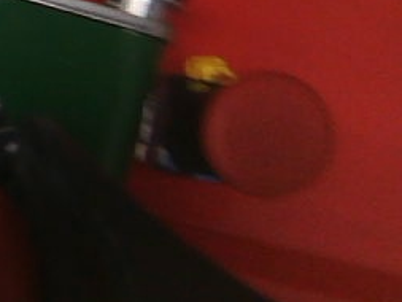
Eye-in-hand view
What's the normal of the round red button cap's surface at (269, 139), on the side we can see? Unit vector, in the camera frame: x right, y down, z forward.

[0.37, 0.06, -0.93]

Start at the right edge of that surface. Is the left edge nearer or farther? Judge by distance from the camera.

nearer

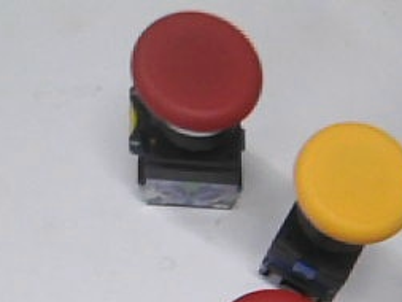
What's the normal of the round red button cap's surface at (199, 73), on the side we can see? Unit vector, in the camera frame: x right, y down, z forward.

[0.06, -0.48, -0.88]

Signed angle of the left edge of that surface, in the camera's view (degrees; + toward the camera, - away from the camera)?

4

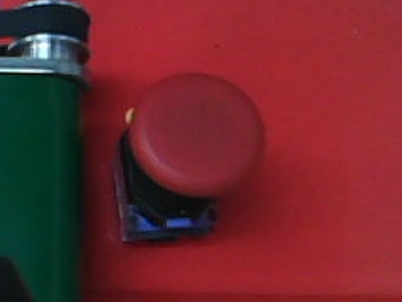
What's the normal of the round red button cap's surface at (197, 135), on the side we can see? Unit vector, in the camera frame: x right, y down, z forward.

[0.24, -0.29, -0.92]

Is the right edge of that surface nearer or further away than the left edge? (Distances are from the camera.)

further away

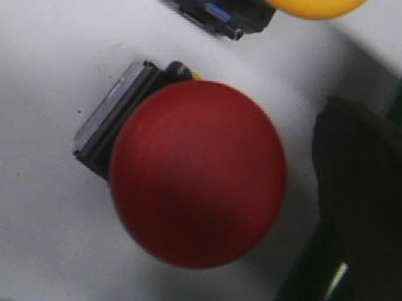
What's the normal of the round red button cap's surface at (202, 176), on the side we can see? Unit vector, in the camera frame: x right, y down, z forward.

[0.29, 0.12, -0.95]

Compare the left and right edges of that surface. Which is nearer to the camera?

left

